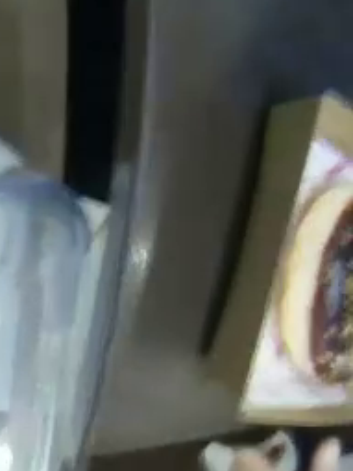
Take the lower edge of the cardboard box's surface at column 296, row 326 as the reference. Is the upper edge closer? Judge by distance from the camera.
Yes
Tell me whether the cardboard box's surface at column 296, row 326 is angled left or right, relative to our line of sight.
Right
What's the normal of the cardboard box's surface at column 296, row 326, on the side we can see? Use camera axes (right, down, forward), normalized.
x=0.58, y=0.22, z=-0.78
